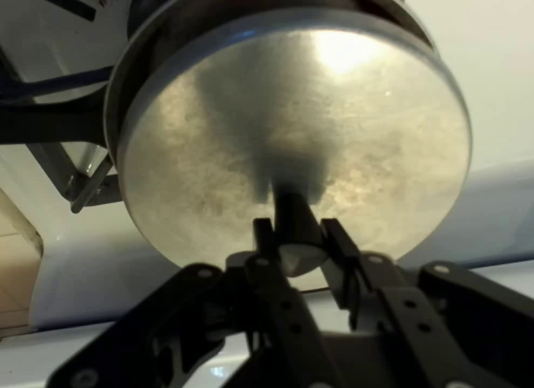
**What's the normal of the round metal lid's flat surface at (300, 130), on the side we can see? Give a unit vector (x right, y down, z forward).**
[0.07, 0.65, -0.76]

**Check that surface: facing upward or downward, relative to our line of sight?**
Down.

